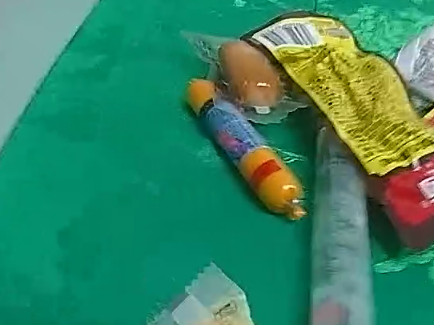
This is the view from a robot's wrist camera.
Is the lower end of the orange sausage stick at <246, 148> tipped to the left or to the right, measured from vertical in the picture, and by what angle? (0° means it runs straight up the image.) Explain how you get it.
Ends: lower <300, 217>; upper <190, 81>
Result: to the right by 39 degrees
